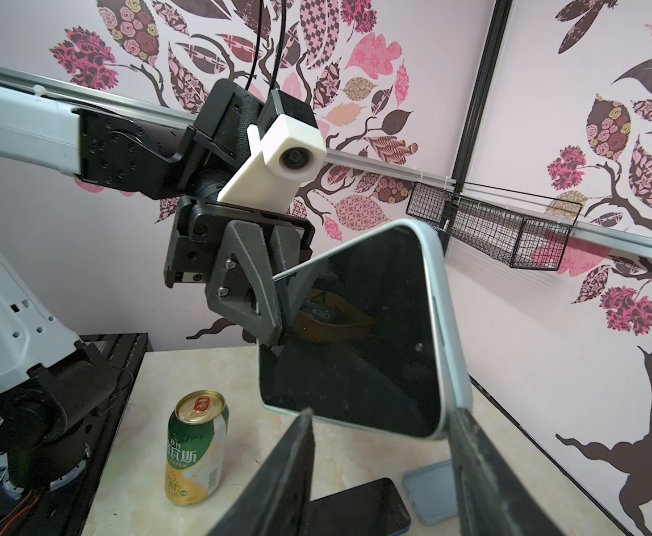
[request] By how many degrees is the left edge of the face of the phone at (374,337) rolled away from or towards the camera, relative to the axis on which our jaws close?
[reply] 48 degrees away
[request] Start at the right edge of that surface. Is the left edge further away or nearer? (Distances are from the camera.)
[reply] further away
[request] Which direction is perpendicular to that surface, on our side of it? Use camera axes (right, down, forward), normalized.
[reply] (-0.85, -0.06, -0.53)
